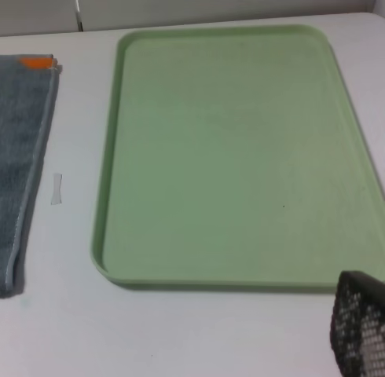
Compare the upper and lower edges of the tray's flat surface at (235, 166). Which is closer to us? lower
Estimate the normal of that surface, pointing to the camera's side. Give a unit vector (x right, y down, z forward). [0.04, -0.63, -0.77]
